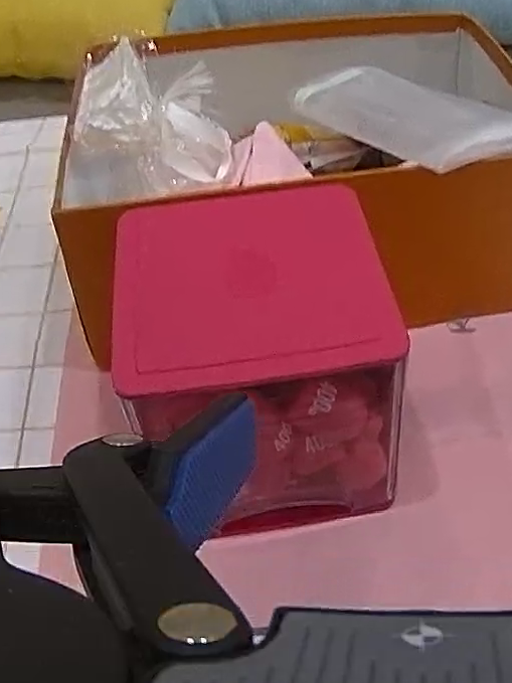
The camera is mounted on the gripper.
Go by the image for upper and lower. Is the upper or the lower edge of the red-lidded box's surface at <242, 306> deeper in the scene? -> upper
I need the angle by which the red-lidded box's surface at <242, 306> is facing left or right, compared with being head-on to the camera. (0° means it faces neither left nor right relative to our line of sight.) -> left by 7°
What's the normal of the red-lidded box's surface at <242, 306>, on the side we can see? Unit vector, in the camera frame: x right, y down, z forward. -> [-0.08, -0.66, -0.75]
